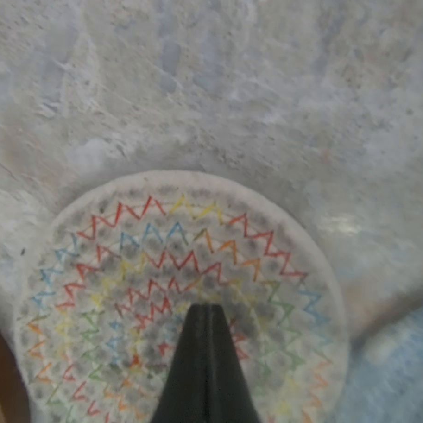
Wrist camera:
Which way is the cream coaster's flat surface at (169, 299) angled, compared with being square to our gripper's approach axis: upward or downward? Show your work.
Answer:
Normal (right, down, forward): (-0.10, 0.39, -0.91)
Fingers: (0.00, -0.61, 0.79)
Result: Upward
